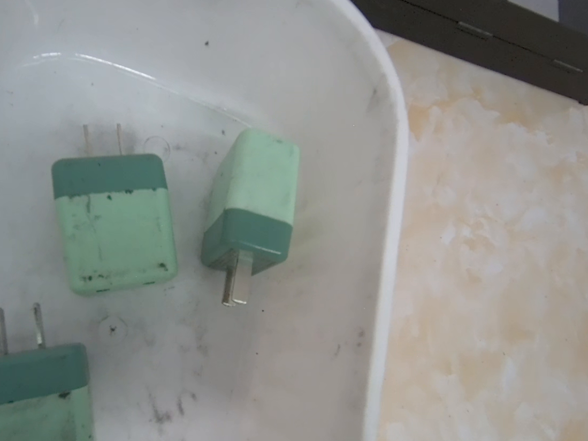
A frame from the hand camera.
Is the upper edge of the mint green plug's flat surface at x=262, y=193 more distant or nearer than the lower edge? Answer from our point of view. more distant
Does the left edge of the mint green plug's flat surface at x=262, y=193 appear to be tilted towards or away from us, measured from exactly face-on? towards
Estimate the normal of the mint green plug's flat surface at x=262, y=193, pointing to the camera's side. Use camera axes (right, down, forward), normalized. [0.39, -0.30, -0.87]
